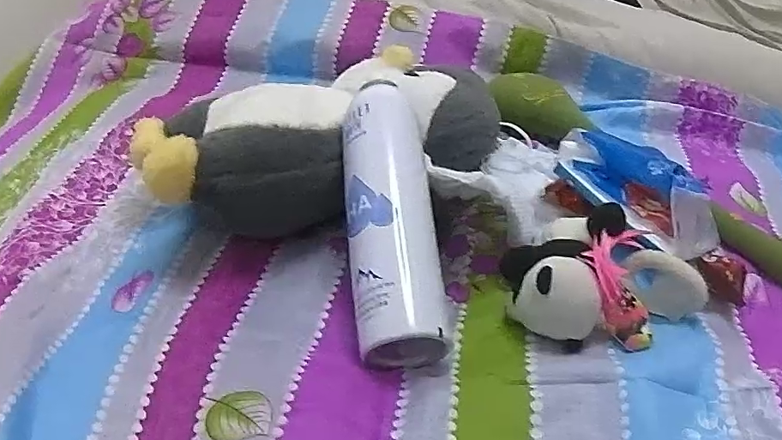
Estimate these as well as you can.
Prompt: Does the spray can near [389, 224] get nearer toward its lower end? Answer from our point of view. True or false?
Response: True

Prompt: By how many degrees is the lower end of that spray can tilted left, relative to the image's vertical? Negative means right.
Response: -7

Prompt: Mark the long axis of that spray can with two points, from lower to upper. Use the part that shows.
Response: [409, 368] and [375, 80]

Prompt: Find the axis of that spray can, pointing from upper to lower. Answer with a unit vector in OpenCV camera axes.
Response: (0.11, 0.84, -0.54)

